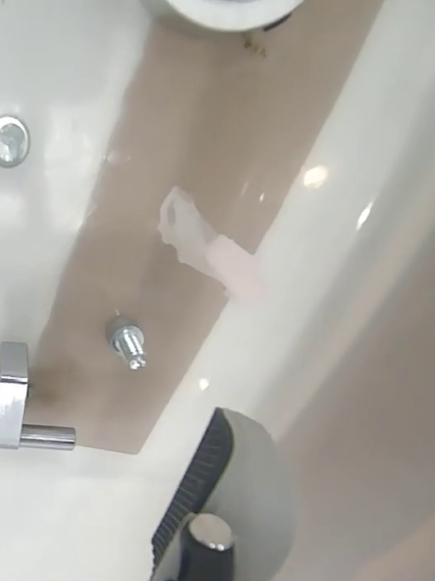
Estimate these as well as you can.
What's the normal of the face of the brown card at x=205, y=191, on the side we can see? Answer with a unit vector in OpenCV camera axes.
x=0.41, y=0.40, z=-0.82

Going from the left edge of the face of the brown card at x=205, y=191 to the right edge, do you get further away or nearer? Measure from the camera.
further away

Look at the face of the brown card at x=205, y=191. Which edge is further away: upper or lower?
lower

